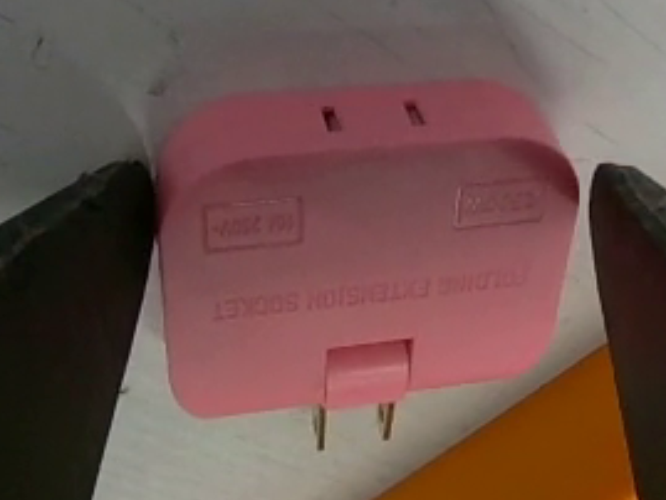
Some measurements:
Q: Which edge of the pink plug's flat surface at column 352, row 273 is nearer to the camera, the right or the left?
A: Left
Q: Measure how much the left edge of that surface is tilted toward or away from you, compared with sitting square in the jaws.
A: Toward by 14 deg
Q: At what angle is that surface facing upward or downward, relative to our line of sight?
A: Down by 38 deg
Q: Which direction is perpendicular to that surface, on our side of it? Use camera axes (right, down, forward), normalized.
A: (0.17, 0.59, -0.79)
